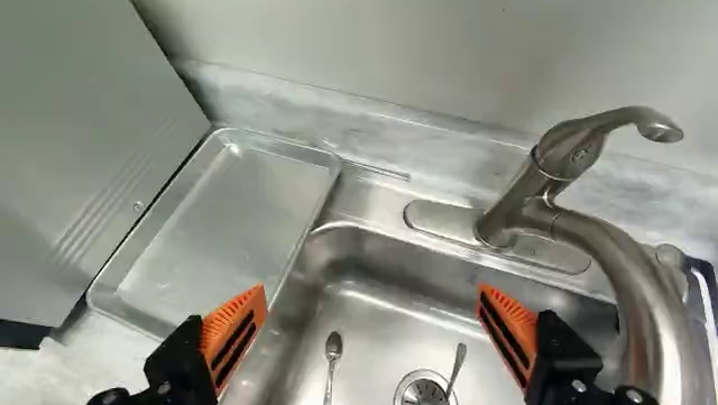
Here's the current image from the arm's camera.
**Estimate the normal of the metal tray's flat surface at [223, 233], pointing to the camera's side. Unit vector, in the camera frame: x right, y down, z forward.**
(-0.07, -0.54, -0.84)

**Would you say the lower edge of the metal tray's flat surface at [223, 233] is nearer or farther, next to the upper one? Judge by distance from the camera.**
nearer

